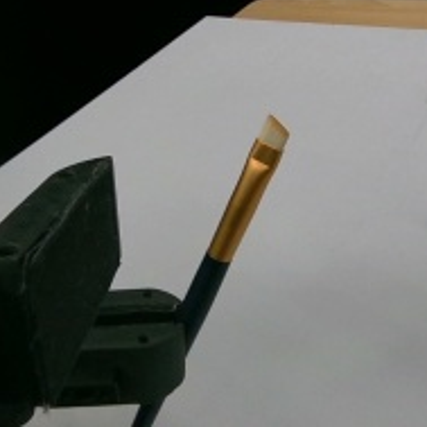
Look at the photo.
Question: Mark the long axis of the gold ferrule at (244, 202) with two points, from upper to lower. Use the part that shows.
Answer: (269, 146) and (217, 260)

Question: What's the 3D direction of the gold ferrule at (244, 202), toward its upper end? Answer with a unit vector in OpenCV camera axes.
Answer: (0.36, -0.83, -0.42)

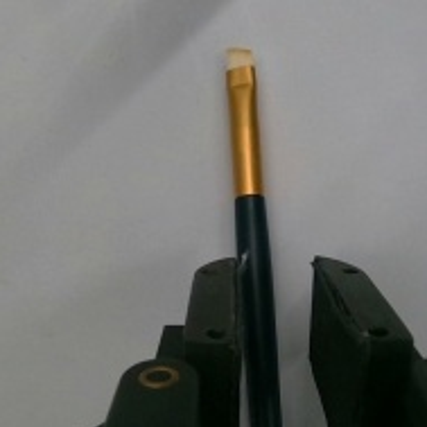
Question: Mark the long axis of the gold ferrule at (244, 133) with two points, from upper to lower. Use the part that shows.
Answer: (239, 67) and (249, 194)

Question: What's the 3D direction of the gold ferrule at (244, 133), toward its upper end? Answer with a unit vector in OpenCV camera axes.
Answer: (-0.05, -0.94, 0.33)

